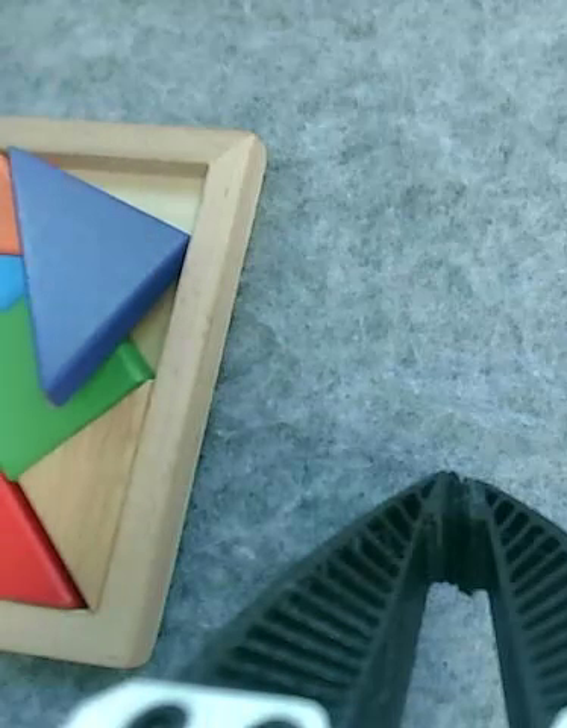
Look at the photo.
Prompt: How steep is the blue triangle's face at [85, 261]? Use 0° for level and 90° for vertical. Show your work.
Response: Normal (right, down, forward): x=-0.14, y=-0.45, z=-0.88
Up: x=-0.37, y=-0.25, z=-0.90
Result: 18 degrees.

